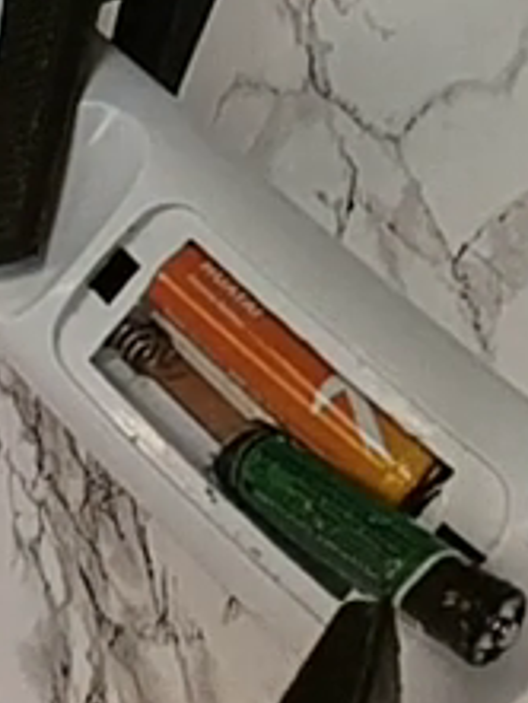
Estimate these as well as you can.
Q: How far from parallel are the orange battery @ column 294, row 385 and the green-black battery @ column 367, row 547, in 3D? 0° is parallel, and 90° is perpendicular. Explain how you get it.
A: Ends: right column 430, row 498; left column 161, row 267
Axis, left to right (right, down, forward): (0.72, 0.63, -0.30)
Other ends: right column 516, row 636; left column 221, row 452
Other axis, left to right: (0.79, 0.51, -0.34)
Result: 8°.
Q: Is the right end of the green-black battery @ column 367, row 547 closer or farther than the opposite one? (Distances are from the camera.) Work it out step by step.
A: Ends: right column 516, row 636; left column 221, row 452
Axis, left to right (right, down, forward): (0.79, 0.51, -0.34)
Result: Closer.
